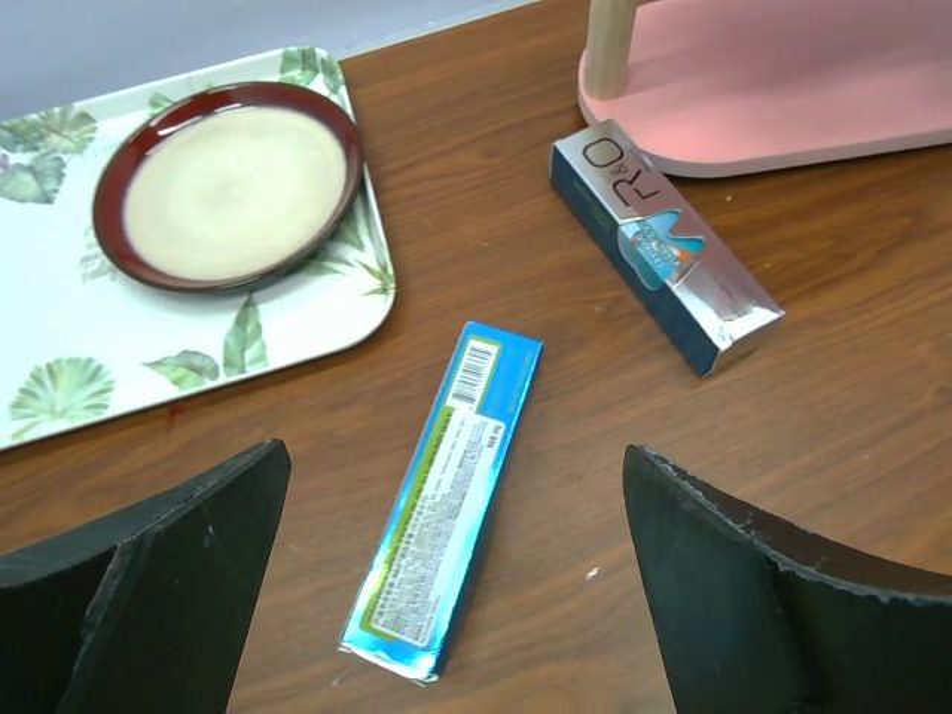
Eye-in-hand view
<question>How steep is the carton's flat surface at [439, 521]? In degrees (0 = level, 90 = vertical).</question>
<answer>1 degree</answer>
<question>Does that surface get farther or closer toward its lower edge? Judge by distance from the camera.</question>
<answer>Closer</answer>
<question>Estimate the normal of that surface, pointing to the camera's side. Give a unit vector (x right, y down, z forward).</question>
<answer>(-0.07, -0.42, -0.90)</answer>
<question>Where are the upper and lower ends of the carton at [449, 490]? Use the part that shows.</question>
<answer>[504, 328] and [388, 672]</answer>
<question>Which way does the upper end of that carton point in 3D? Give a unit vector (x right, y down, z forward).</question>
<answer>(0.31, -0.87, 0.38)</answer>
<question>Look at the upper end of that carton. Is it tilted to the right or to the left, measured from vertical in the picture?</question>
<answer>To the right</answer>
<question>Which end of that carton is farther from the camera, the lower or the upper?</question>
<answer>The upper end</answer>
